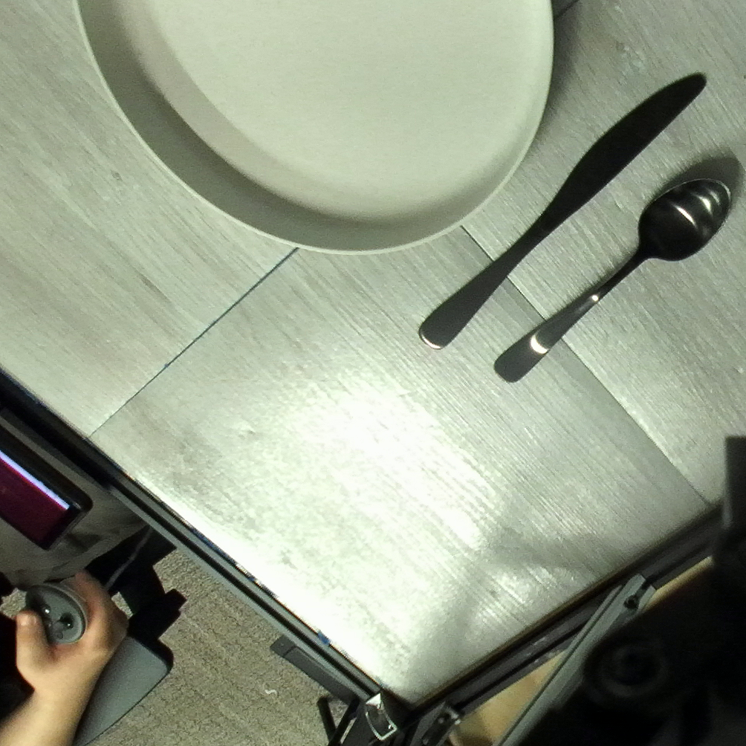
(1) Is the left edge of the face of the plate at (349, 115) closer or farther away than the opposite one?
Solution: farther away
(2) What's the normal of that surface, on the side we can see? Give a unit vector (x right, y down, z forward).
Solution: [-0.34, 0.36, -0.87]
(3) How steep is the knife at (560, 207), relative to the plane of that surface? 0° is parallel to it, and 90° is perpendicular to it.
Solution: 0 degrees
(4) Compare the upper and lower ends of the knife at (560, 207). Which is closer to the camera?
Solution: the upper end
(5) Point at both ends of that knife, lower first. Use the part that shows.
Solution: (426, 343) and (697, 68)
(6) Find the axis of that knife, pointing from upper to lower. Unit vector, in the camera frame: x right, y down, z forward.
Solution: [-0.58, 0.64, 0.50]
